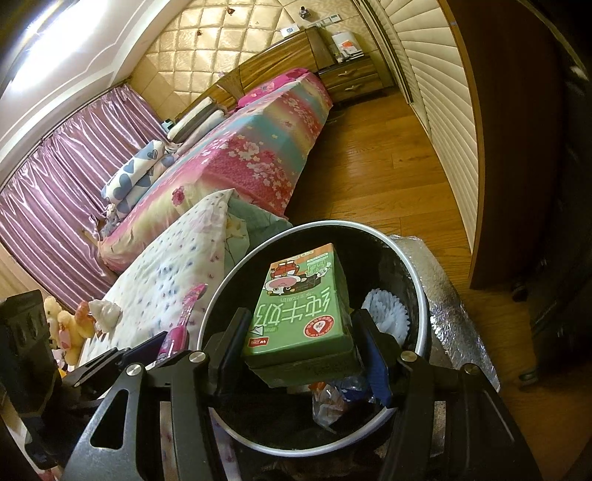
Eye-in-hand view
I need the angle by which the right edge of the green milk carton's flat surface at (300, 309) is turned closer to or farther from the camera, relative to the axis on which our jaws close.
20 degrees closer
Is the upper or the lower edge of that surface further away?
upper
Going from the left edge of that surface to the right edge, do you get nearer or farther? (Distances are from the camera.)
nearer
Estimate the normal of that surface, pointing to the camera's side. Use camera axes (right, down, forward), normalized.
[-0.34, -0.84, -0.42]
